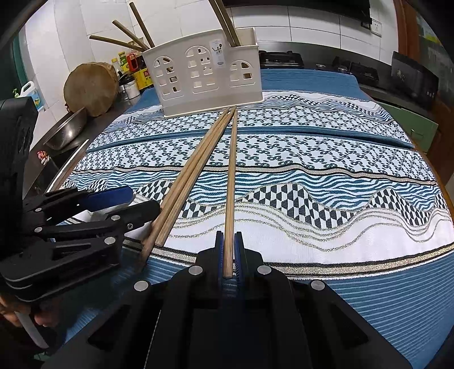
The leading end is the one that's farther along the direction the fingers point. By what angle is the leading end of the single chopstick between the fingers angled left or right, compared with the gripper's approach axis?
4 degrees right
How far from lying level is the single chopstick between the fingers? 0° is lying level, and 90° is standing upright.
1 degree
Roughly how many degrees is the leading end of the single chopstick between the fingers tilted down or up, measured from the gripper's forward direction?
37 degrees up
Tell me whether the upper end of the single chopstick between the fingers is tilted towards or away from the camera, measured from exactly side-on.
away
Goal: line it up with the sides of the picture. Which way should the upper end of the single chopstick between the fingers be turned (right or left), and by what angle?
turn it 3 degrees left
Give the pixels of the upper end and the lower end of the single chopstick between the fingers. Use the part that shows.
(x=234, y=108) and (x=226, y=279)
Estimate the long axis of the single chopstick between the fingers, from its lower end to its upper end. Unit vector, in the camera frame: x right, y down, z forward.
x=0.05, y=-0.75, z=0.66
